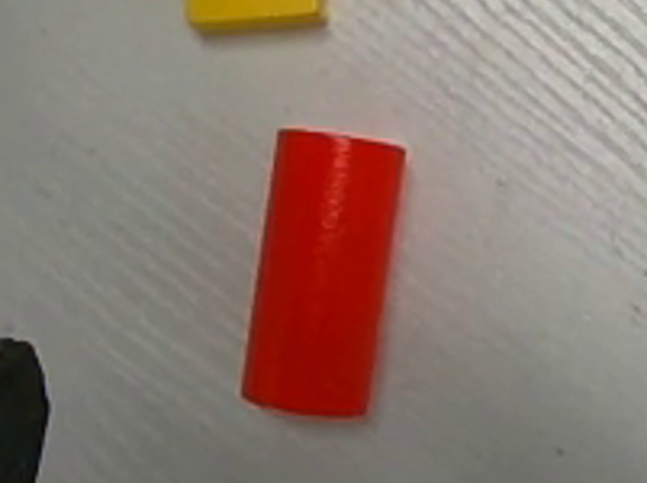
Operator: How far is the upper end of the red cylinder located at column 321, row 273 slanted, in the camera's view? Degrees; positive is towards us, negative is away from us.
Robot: 5
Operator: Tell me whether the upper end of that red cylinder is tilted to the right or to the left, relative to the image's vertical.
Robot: To the right.
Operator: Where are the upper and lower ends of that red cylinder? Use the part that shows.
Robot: column 347, row 134 and column 295, row 413
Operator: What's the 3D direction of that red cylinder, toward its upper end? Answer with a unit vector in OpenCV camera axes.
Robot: (0.18, -0.98, -0.07)
